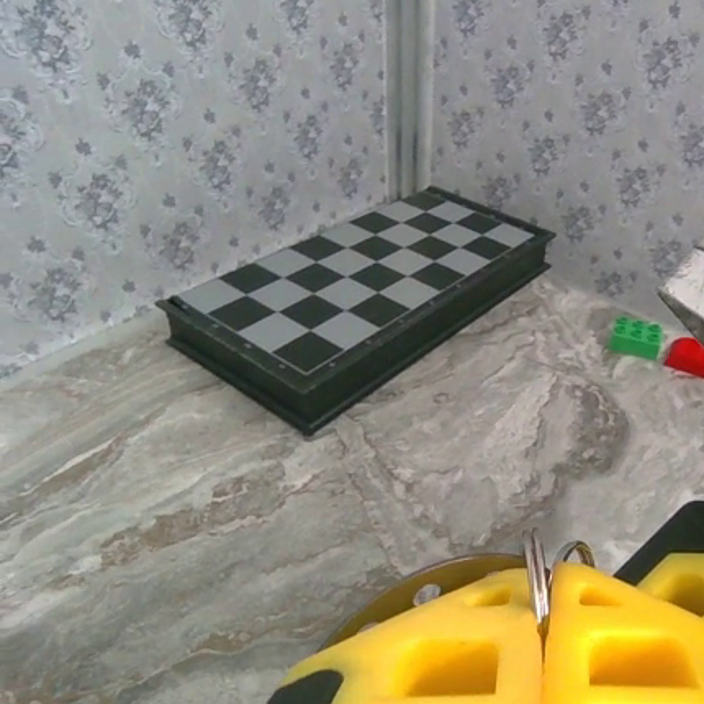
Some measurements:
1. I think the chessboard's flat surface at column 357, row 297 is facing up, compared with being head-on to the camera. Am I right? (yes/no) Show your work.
Normal (right, down, forward): (-0.05, -0.79, -0.61)
Result: yes
